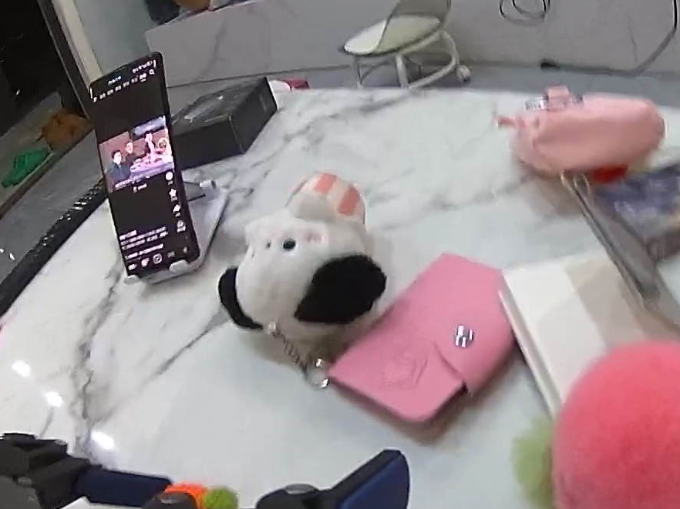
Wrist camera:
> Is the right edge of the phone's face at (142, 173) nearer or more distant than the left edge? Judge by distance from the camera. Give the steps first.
Normal (right, down, forward): [-0.24, 0.22, -0.95]
Result: nearer
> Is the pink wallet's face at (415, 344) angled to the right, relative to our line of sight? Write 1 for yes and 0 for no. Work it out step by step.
Normal (right, down, forward): [-0.36, -0.75, -0.55]
Result: 0
